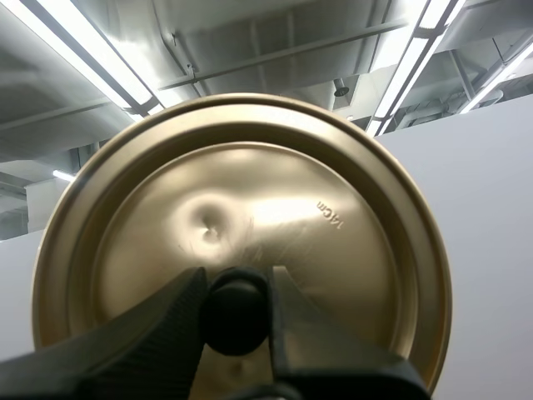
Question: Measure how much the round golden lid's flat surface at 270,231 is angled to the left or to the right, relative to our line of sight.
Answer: 0 degrees

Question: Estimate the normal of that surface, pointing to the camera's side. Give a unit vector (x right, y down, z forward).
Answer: (-0.01, -0.13, -0.99)

